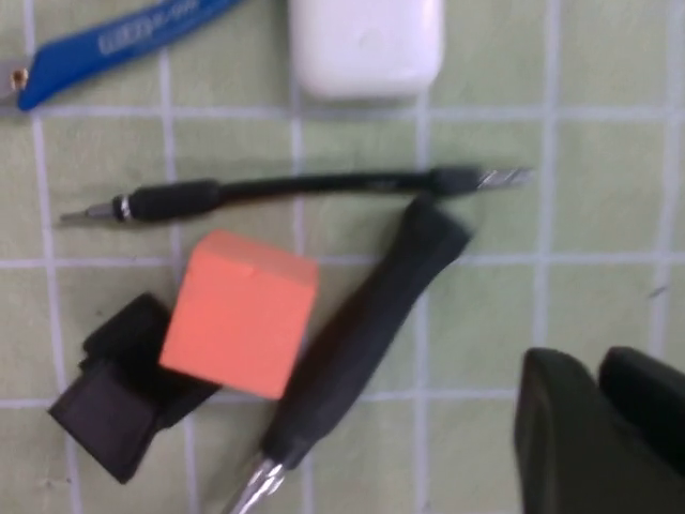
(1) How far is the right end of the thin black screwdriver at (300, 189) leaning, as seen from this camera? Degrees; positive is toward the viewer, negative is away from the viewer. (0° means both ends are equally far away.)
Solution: -2
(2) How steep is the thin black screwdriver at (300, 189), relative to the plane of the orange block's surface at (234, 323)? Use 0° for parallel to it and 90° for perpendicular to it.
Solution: 1°
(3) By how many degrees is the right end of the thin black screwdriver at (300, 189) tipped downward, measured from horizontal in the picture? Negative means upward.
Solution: -4
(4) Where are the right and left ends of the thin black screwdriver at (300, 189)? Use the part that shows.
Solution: (531, 171) and (59, 208)
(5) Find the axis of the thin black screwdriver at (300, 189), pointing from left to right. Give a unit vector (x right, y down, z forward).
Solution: x=0.99, y=-0.09, z=0.08
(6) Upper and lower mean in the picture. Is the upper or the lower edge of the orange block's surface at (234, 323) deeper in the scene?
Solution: lower
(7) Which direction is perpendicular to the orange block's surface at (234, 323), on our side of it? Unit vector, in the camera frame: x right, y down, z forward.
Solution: x=0.08, y=0.17, z=-0.98
